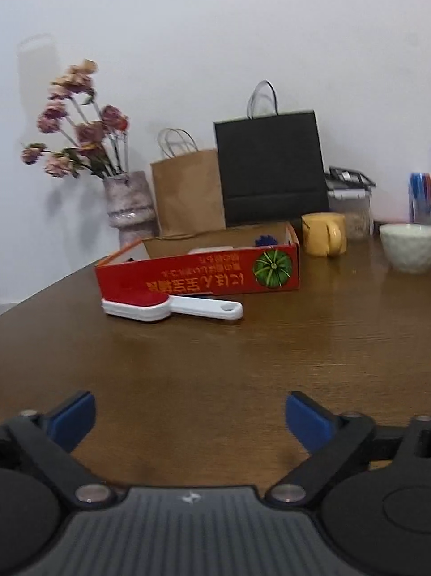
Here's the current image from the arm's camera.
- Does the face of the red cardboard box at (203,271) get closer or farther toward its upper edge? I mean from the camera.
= closer
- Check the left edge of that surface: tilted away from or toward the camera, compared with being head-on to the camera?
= away
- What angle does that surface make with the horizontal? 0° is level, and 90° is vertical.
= 87°
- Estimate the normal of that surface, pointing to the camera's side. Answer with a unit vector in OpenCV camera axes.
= (-0.13, 0.39, -0.91)
